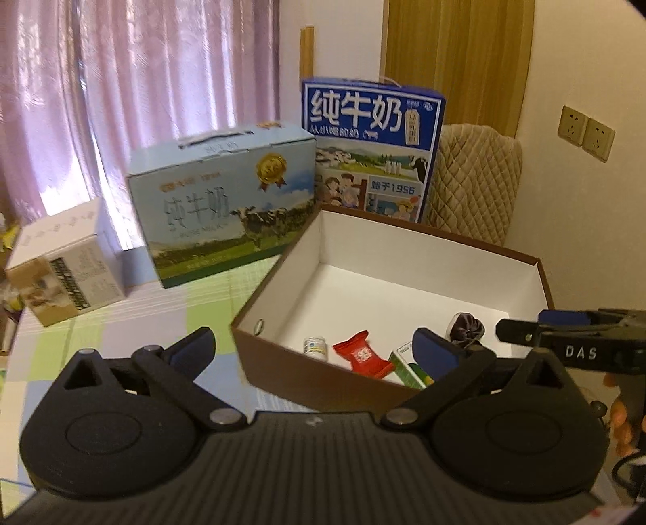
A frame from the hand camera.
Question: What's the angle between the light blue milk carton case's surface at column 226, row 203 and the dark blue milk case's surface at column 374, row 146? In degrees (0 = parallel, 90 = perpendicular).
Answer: 40 degrees

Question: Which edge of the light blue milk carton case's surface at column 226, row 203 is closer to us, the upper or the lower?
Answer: the upper edge

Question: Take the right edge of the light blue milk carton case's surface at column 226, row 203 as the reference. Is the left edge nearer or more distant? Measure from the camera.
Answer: nearer

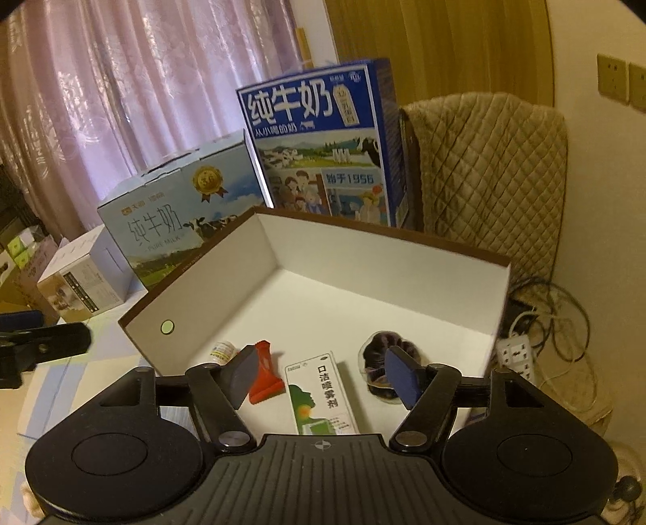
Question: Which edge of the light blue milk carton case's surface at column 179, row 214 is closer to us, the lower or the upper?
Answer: the upper edge

